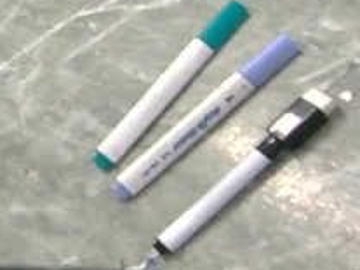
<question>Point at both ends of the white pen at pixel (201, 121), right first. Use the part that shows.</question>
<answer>(293, 40) and (116, 195)</answer>
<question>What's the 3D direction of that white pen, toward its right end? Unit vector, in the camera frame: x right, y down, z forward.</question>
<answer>[0.71, -0.70, 0.04]</answer>
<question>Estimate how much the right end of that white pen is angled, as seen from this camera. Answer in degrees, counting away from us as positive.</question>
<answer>4</answer>
